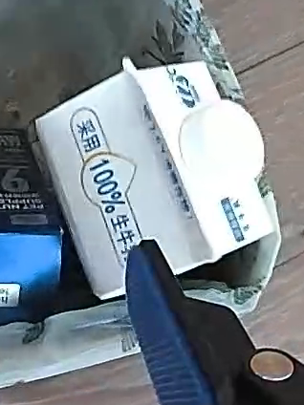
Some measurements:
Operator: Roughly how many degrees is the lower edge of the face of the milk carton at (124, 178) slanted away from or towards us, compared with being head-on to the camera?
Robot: away from us by 4 deg
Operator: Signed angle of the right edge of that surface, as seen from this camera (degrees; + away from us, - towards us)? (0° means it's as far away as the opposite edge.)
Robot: -23
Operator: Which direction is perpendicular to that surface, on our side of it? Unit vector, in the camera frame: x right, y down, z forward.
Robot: x=-0.35, y=0.10, z=-0.93
